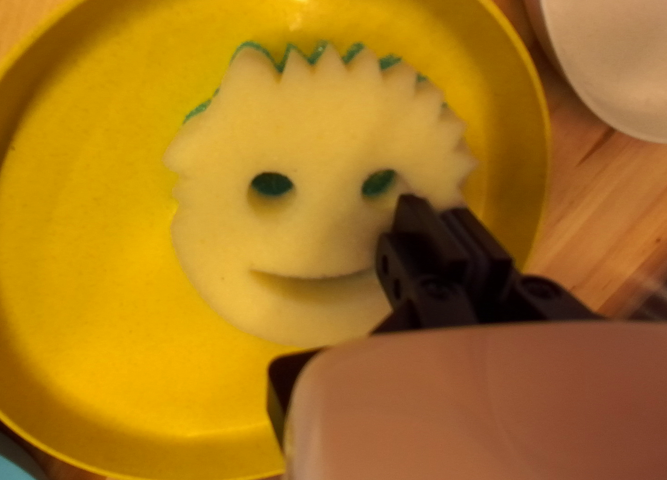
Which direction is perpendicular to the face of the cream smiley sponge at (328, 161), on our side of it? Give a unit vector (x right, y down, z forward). [0.26, 0.47, -0.84]
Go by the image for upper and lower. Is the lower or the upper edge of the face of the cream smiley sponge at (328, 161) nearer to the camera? Upper.
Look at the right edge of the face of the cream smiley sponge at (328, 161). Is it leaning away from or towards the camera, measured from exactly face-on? Away.
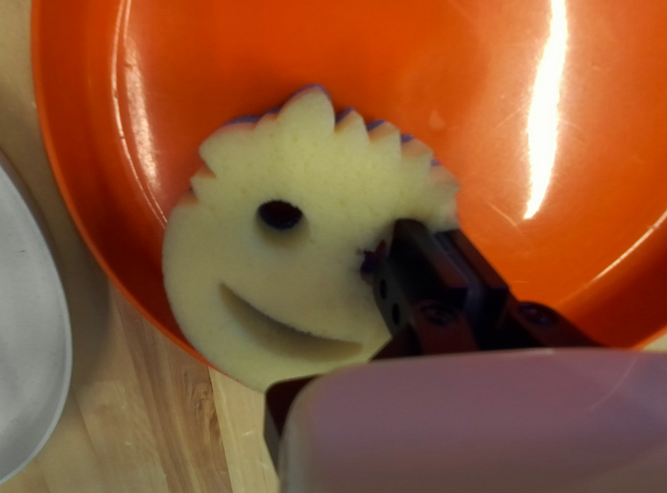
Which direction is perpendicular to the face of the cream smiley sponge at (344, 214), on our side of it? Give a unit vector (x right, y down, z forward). [0.00, 0.37, -0.93]
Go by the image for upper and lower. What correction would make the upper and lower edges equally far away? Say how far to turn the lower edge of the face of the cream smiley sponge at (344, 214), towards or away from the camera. Turn it 18 degrees towards the camera.
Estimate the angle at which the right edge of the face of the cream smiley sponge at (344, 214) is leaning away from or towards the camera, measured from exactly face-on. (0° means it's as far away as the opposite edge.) 1 degree away.
